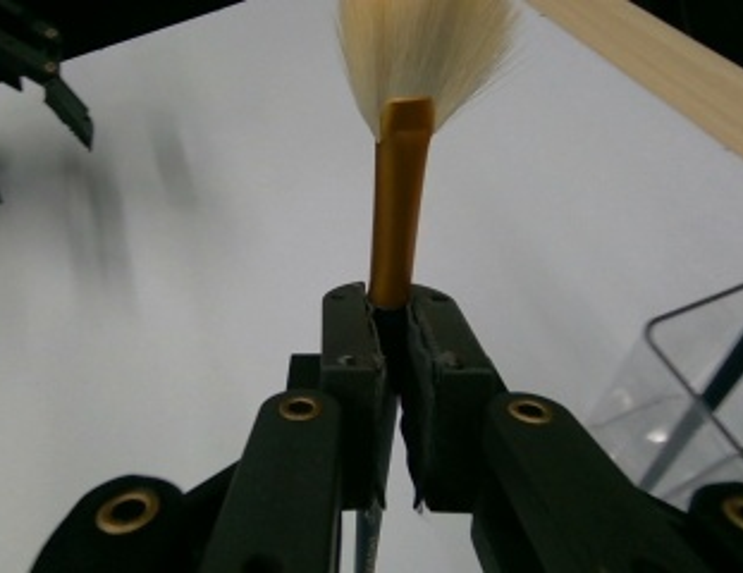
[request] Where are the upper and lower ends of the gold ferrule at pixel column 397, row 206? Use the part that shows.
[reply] column 407, row 97 and column 387, row 309
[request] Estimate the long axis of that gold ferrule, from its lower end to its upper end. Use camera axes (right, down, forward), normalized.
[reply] x=0.06, y=-0.82, z=-0.57
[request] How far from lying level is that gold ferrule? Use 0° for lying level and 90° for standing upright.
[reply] 67°
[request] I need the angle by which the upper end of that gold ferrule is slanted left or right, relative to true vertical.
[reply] 9° right
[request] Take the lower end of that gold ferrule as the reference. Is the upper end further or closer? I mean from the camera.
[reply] closer
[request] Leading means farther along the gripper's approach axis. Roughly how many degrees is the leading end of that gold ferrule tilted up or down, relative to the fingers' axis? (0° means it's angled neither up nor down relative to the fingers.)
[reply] 73° down
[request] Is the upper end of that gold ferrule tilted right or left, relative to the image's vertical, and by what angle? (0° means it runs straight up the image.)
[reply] 5° right
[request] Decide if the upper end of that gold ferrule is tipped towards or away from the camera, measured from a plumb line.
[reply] away
